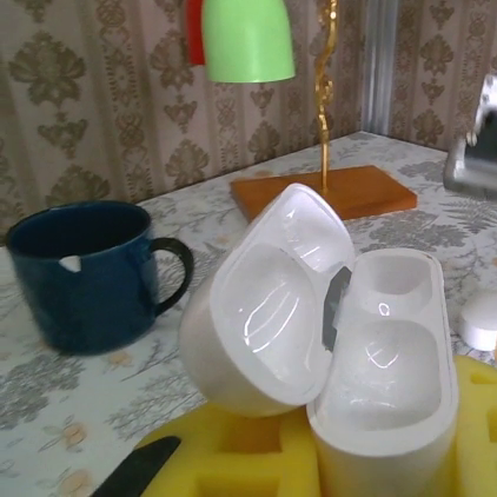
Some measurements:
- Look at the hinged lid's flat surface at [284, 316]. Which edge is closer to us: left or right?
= left
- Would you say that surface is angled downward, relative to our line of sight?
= no
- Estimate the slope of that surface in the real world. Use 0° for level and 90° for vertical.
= 47°
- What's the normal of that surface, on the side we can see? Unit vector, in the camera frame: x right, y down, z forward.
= (0.66, -0.52, -0.54)
